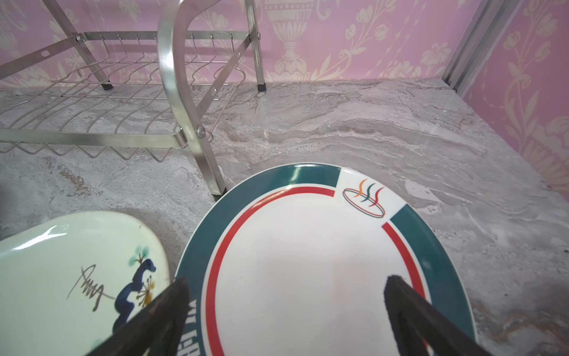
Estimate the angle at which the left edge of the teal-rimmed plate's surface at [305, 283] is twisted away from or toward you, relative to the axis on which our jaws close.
2° away from me
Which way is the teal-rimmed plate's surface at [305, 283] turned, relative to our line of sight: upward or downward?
upward
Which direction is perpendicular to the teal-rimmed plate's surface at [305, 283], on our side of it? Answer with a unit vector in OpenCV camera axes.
[-0.04, -0.67, -0.75]
